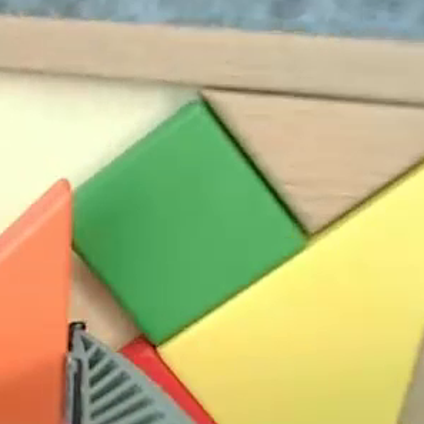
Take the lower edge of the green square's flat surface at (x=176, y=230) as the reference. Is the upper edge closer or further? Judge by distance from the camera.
Closer.
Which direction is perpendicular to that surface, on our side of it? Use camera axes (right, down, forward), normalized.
x=0.22, y=0.17, z=-0.96
